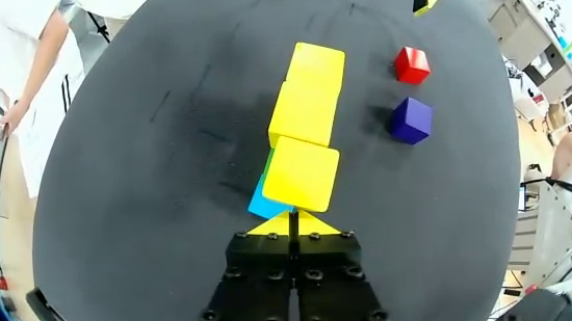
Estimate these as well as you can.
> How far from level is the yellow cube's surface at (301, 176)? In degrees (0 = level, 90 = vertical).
1 degree
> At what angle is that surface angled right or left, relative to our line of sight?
4 degrees right
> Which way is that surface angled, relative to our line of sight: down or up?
up
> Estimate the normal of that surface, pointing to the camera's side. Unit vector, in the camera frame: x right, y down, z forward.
(0.01, -0.22, -0.98)
